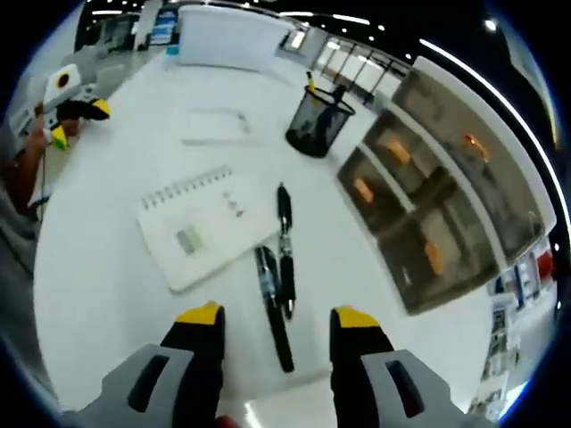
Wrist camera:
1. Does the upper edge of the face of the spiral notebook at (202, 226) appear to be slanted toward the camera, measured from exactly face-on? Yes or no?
no
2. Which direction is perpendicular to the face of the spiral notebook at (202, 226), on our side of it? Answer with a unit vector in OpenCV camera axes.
[0.38, -0.55, -0.74]
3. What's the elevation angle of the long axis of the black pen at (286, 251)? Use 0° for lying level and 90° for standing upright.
1°
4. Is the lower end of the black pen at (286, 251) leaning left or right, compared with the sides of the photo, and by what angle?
2° right
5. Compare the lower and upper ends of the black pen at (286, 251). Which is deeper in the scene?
the upper end
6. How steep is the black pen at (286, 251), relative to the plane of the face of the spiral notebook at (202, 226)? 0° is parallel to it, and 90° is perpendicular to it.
2°
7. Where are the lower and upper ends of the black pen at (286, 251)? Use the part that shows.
(288, 318) and (283, 183)
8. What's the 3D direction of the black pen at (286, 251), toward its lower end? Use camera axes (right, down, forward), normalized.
[0.03, 0.79, -0.61]
